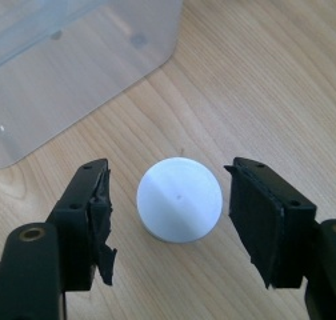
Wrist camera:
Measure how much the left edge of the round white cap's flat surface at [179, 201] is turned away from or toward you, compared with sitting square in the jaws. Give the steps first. Normal (right, down, forward): (0.09, -0.28, -0.96)
Line between the fingertips: (1.00, 0.01, 0.08)
Result: toward by 1 deg
